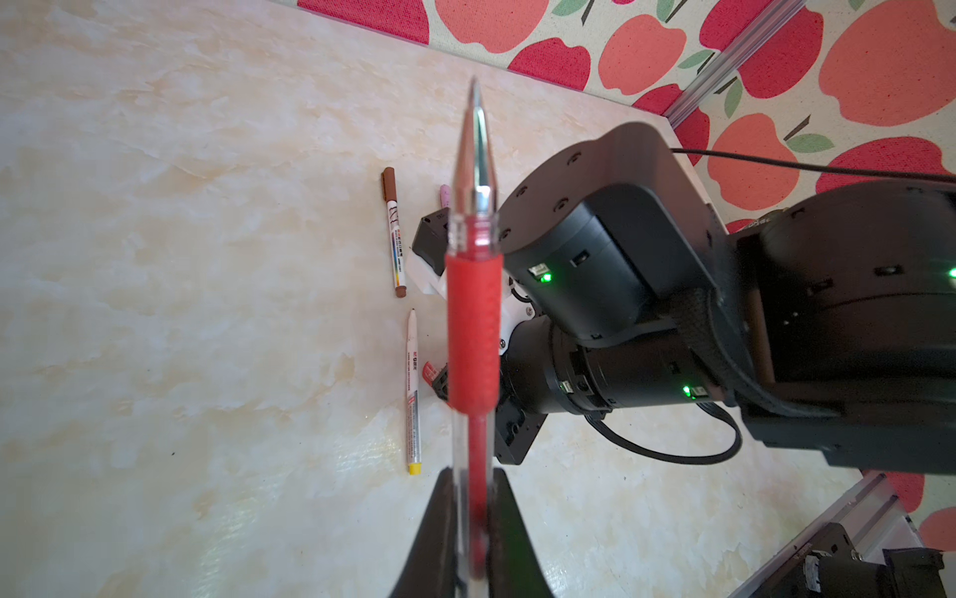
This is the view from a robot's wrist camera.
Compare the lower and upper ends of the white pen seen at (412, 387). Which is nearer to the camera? lower
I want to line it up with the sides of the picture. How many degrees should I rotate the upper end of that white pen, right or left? turn it 1 deg right
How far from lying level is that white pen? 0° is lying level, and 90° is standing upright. 1 deg
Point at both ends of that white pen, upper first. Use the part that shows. (411, 309) and (413, 475)
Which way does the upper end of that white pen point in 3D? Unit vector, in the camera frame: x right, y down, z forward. (-0.10, -0.90, 0.42)
